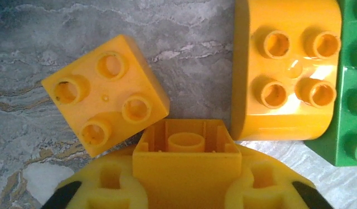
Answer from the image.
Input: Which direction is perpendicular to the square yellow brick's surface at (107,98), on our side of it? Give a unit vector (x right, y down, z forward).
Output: (0.03, 0.25, -0.97)
